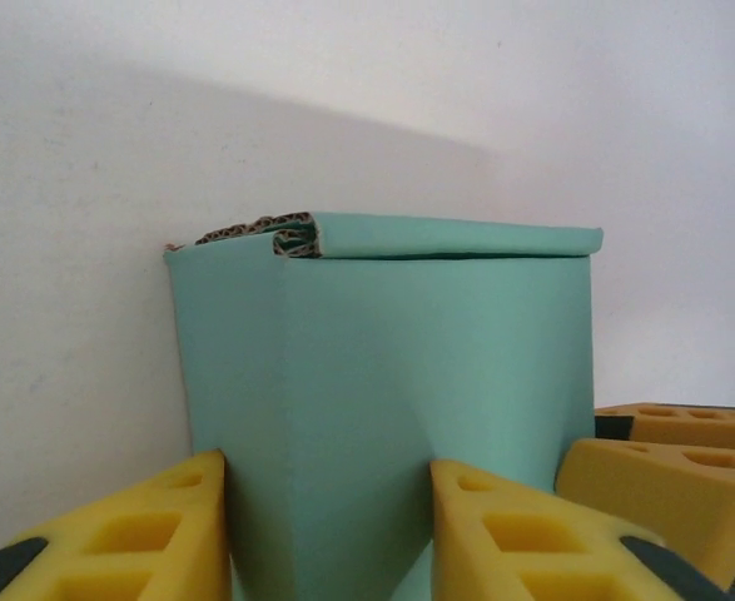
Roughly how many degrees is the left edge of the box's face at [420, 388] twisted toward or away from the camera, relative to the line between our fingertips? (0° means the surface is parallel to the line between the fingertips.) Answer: toward by 42°
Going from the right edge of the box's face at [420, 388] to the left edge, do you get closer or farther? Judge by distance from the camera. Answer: closer
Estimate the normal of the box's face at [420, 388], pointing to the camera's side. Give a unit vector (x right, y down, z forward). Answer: [0.71, 0.03, -0.70]
